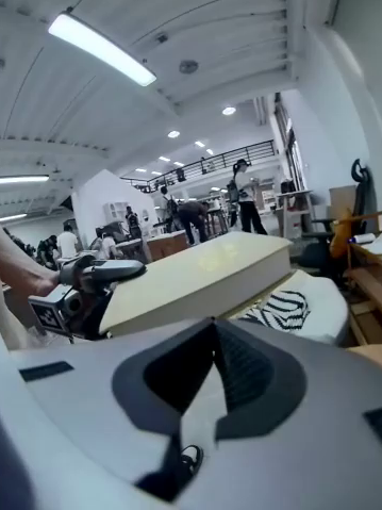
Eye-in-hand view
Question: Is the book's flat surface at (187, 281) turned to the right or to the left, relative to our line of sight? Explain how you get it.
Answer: Normal (right, down, forward): (-0.29, -0.90, -0.33)
Result: Left

